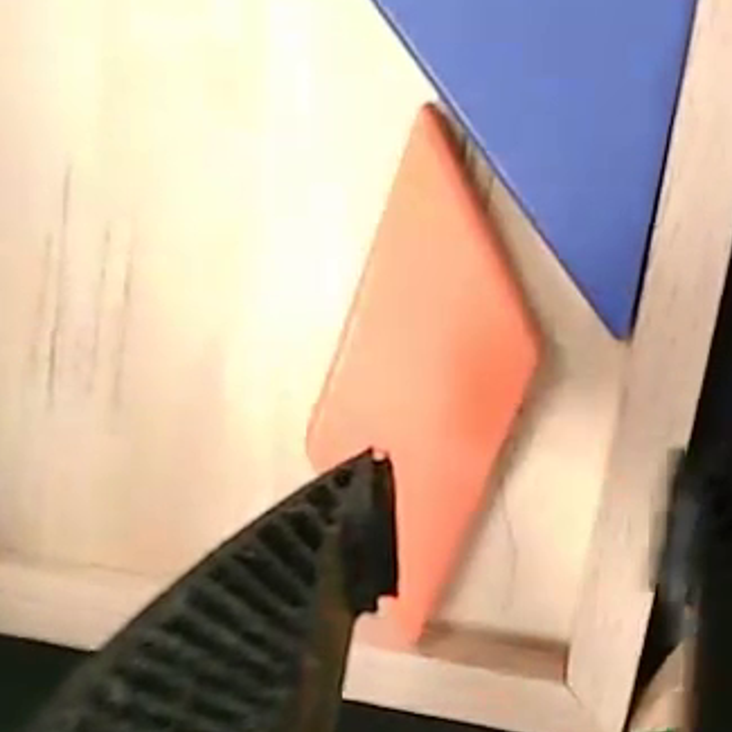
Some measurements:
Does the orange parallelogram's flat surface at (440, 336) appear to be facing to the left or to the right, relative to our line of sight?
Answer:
to the left
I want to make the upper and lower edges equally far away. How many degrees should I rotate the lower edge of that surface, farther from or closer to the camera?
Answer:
turn it 18 deg closer to the camera
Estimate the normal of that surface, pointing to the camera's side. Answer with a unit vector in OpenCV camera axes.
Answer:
x=-0.30, y=0.32, z=-0.90
